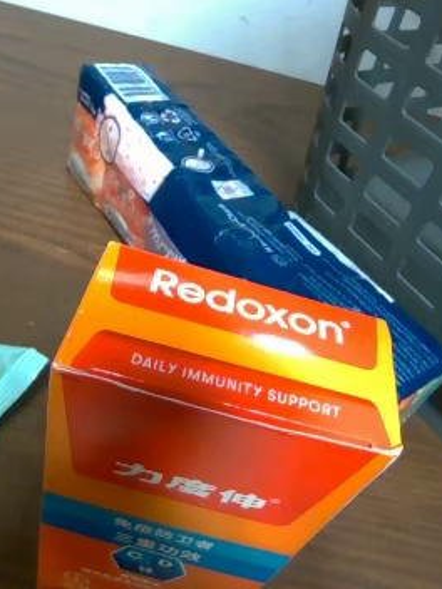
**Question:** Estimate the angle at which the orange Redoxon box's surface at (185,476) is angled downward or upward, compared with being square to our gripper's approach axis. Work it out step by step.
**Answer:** Normal (right, down, forward): x=-0.12, y=0.68, z=-0.72
Fingers: x=-0.03, y=-0.45, z=0.89
Result: 17° downward

